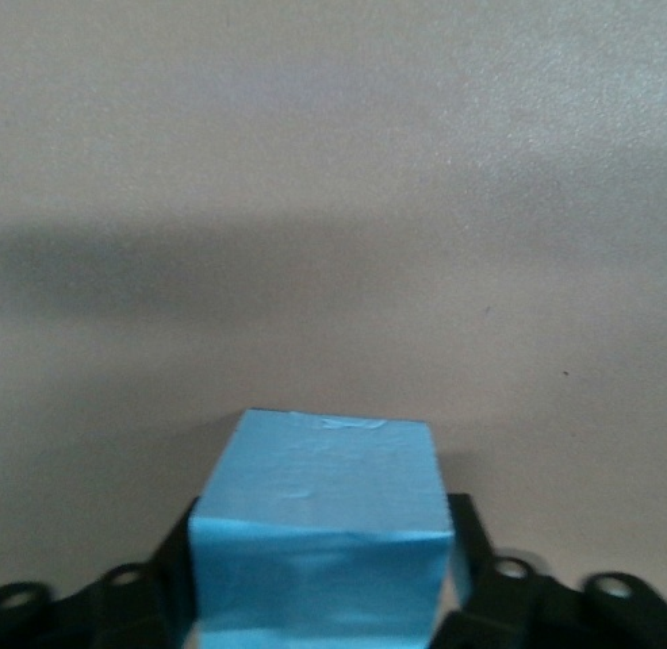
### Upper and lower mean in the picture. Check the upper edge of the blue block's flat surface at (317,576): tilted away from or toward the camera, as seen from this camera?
Toward

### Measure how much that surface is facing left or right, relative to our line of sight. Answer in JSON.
{"direction": "left", "degrees": 4}

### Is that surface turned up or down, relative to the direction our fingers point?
Down

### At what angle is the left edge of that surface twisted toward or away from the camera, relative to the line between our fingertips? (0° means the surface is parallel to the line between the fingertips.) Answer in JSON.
{"direction": "toward", "degrees": 1}

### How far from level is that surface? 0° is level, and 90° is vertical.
4°

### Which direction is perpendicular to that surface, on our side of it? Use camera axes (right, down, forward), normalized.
[-0.04, 0.32, -0.95]

